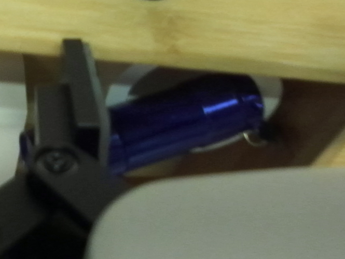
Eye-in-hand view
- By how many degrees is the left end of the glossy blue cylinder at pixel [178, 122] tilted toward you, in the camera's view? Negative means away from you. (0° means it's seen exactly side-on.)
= 18
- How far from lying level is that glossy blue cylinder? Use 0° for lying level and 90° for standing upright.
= 16°.
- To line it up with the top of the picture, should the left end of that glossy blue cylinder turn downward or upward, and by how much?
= Turn it 20° up.
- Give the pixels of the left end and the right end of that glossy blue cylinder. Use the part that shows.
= [102, 149] and [259, 93]
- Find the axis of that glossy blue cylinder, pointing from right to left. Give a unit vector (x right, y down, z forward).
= (-0.89, 0.34, -0.29)
